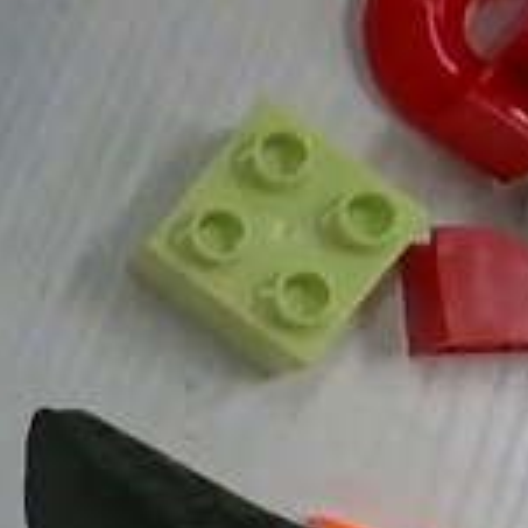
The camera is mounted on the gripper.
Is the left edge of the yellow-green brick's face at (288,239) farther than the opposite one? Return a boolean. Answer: false
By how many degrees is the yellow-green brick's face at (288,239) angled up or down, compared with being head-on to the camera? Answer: 10 degrees up
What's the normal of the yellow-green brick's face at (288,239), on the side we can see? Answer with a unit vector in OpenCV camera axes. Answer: (0.24, -0.16, -0.96)
